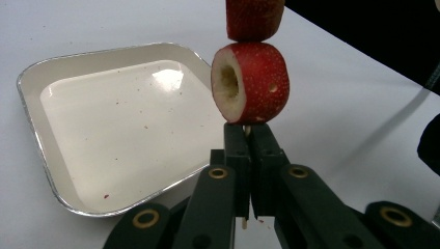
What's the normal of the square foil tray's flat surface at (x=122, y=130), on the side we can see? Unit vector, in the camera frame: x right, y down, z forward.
[0.22, -0.67, -0.71]
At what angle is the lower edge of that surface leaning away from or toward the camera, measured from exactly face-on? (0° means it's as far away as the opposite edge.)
Toward by 41 deg
